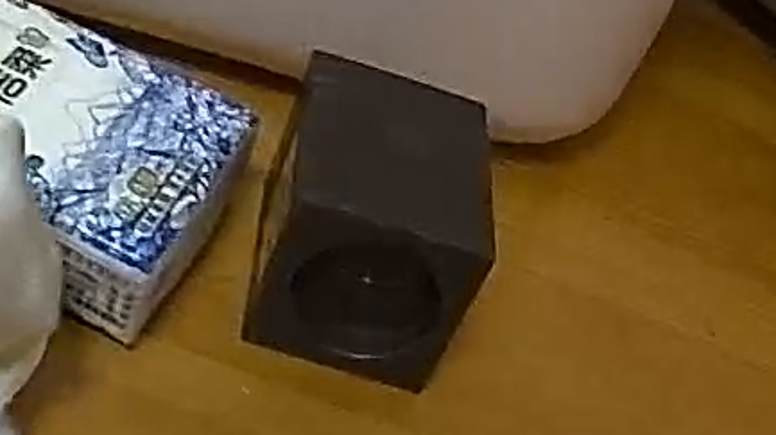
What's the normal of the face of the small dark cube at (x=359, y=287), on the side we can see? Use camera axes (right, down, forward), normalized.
(-0.01, 0.65, -0.76)
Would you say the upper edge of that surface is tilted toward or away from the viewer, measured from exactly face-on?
Toward.
